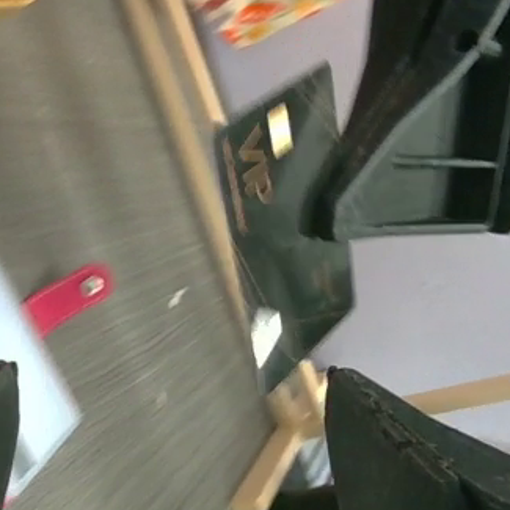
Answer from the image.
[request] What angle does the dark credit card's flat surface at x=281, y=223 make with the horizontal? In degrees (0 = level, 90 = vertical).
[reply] 32 deg
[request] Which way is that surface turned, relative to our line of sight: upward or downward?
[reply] down
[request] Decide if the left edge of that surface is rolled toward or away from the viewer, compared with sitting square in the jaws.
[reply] toward
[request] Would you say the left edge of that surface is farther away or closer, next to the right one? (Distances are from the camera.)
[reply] closer
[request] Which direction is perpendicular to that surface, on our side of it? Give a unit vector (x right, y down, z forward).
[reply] x=0.76, y=0.13, z=-0.64
